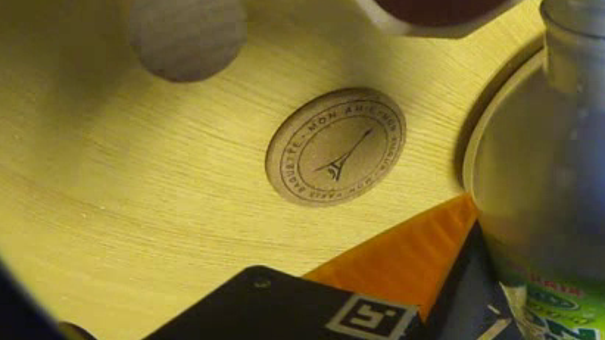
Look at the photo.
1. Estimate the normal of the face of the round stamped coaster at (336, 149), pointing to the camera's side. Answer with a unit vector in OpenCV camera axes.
x=0.45, y=0.60, z=-0.66
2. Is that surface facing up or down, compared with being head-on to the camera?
Down
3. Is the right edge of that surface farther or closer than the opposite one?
Farther
